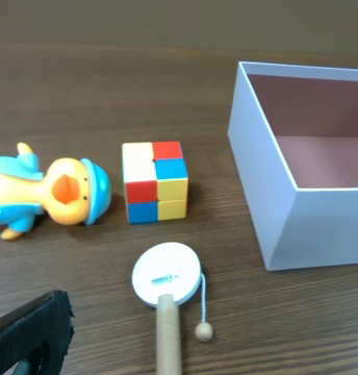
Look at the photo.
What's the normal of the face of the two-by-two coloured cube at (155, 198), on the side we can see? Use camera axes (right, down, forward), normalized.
[0.13, 0.70, -0.70]

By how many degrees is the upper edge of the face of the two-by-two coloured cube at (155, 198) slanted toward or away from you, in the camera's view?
Toward by 47°.

